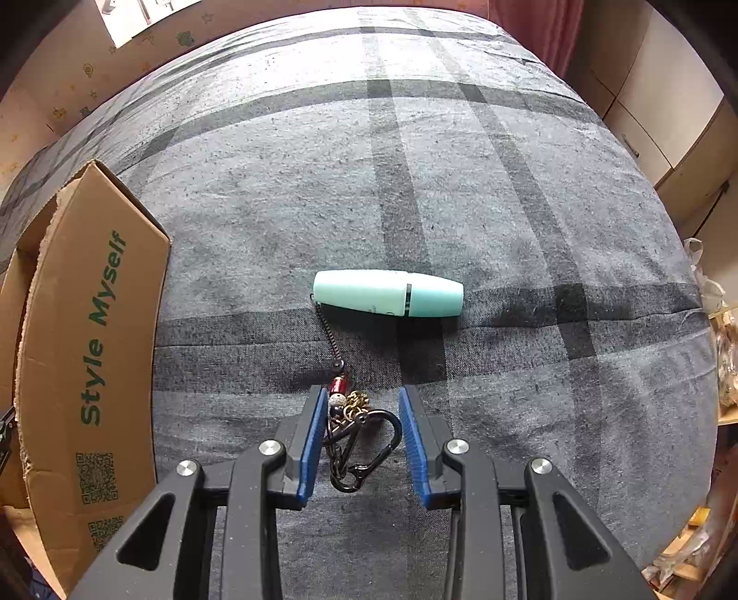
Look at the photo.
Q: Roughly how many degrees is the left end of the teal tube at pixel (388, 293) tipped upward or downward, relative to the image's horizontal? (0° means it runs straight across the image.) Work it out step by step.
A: Ends: left (312, 287); right (463, 301)
Result: Up by 5°
